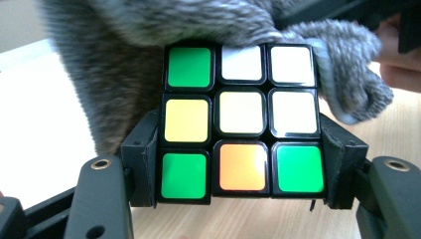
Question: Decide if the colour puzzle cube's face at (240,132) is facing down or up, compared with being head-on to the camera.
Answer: Up

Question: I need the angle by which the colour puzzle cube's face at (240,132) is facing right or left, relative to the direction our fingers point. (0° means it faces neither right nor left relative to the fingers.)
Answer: Left by 1 degree

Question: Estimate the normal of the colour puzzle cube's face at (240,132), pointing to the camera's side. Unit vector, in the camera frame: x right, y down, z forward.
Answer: [-0.01, -0.21, -0.98]

